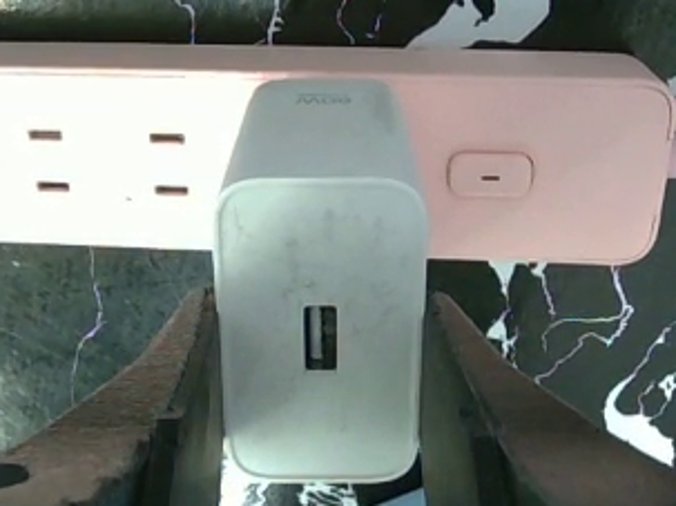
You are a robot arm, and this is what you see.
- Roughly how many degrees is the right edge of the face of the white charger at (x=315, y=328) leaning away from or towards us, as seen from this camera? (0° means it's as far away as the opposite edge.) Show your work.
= Normal (right, down, forward): (-0.01, 0.39, -0.92)
Result: Towards by 2 degrees
